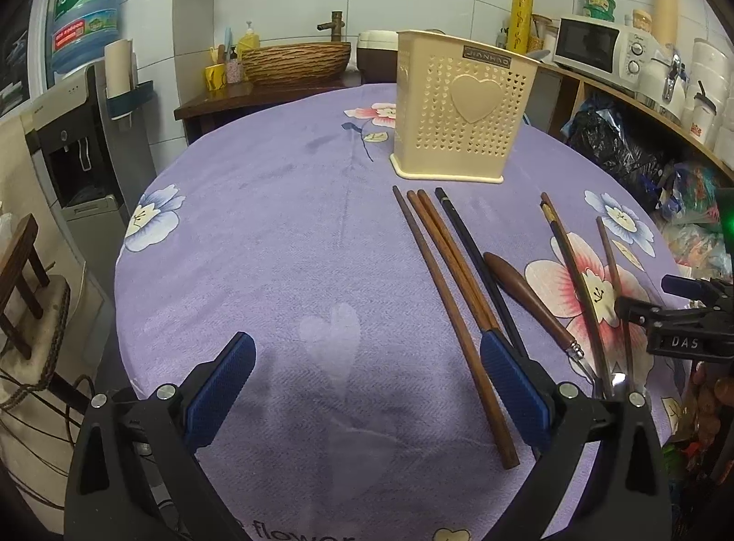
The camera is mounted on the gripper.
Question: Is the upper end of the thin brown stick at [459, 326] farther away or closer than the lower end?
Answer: Farther away.

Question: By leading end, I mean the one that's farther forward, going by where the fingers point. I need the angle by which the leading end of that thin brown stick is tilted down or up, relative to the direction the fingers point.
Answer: Up by 29 degrees.

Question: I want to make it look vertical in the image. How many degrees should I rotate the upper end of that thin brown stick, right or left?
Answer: Turn it right by 23 degrees.

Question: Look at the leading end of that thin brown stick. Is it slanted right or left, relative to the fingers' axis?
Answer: Left.

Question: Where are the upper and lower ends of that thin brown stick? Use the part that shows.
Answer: [393, 186] and [512, 467]

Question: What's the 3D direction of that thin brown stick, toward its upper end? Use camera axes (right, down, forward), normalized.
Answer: [-0.18, -0.73, 0.66]

